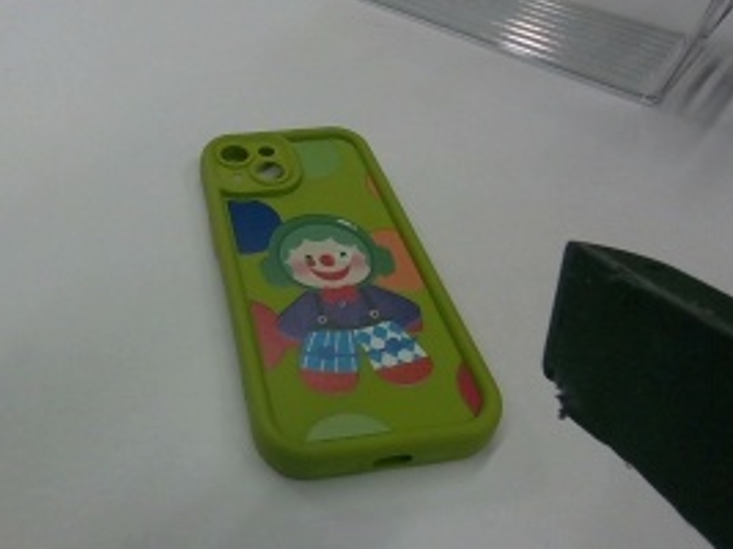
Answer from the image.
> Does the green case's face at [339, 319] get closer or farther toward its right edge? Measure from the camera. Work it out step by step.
Normal (right, down, forward): (0.21, -0.64, -0.74)
Result: farther
